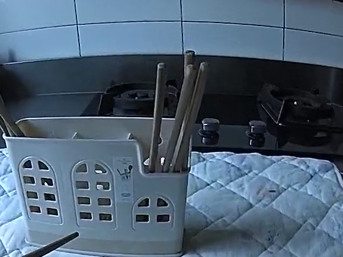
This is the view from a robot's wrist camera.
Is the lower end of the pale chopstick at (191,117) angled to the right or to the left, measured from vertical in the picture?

To the left

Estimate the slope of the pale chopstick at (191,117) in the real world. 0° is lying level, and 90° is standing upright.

62°

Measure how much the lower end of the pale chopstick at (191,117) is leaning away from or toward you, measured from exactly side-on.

45° away from me

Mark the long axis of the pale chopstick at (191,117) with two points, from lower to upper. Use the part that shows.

(176,173) and (205,61)

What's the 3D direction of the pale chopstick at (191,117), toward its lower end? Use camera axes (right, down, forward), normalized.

[-0.15, 0.67, 0.72]

